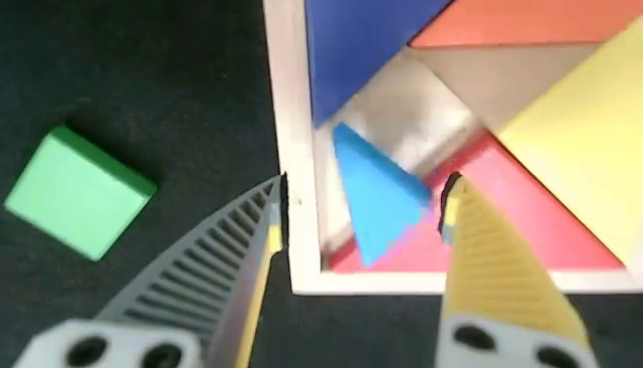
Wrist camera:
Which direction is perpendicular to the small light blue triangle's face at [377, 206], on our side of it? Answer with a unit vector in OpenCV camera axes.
[-0.18, 0.51, -0.84]

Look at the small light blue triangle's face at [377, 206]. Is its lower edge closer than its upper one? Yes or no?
no

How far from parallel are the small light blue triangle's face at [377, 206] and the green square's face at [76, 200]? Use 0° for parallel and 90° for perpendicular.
9 deg

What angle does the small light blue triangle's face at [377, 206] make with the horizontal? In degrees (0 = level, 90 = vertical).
8 deg

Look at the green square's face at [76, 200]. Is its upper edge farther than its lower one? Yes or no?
no

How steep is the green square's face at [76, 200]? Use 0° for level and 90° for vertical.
1 deg

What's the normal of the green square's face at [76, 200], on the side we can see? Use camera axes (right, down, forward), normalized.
[-0.03, 0.55, -0.83]

